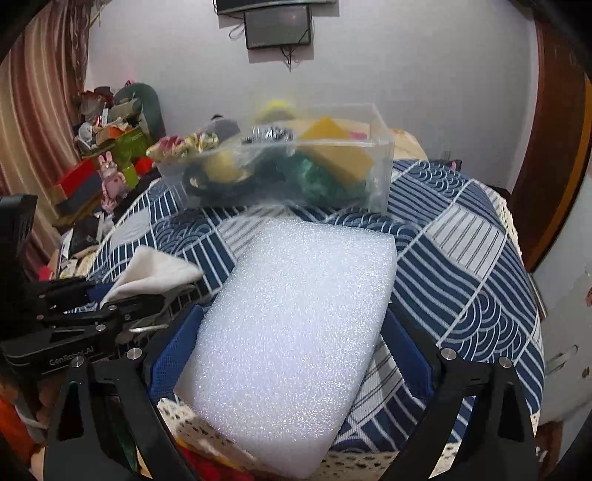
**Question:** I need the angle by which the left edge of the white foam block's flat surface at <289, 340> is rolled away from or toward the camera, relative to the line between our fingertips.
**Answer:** Away by 9 deg

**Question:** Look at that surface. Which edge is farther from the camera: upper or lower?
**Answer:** Upper

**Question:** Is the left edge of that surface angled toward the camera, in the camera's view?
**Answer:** No

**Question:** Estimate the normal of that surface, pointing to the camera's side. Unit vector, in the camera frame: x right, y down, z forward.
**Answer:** [-0.12, -0.61, -0.78]

